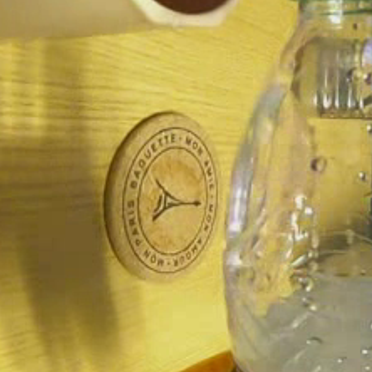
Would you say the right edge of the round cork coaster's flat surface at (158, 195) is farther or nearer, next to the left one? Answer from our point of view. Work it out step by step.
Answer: Normal (right, down, forward): [0.77, 0.03, -0.63]
Result: farther
